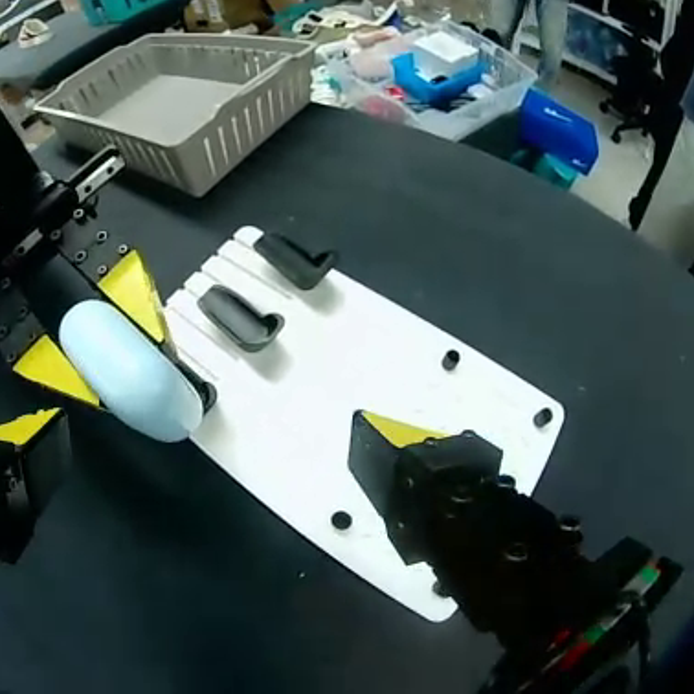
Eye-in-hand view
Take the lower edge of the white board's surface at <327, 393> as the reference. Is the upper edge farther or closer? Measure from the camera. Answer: farther
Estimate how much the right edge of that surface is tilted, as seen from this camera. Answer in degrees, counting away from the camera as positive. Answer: 0
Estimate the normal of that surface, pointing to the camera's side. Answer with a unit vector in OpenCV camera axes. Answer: x=0.03, y=-0.42, z=-0.91
